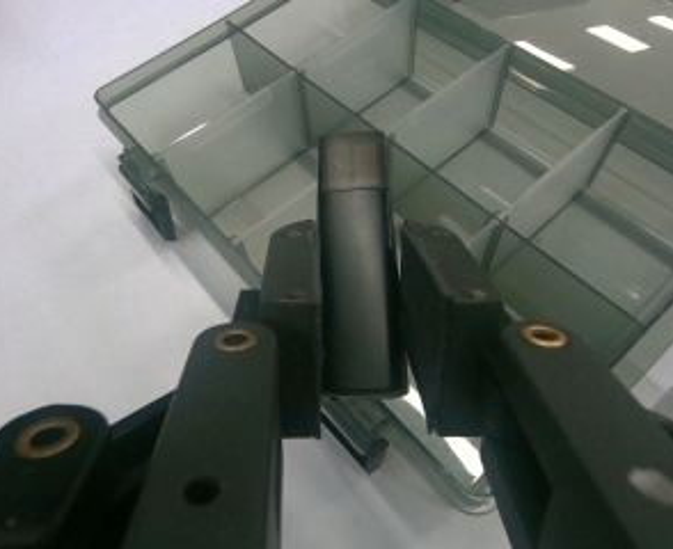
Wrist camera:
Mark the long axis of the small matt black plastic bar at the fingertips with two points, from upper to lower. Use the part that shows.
(350, 134) and (366, 396)
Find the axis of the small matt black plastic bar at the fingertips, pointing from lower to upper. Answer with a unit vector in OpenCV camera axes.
(-0.04, -0.92, 0.39)
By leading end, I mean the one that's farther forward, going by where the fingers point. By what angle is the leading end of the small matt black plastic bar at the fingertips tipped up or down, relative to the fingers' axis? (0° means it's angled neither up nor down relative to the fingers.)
49° up
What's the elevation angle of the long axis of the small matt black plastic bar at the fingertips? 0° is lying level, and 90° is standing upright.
6°
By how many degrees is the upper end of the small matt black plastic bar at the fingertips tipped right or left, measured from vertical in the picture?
3° left
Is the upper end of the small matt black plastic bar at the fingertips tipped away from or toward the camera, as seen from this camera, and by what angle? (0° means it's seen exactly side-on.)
25° away from the camera
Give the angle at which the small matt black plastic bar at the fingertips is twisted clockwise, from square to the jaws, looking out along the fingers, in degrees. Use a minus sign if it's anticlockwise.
-2
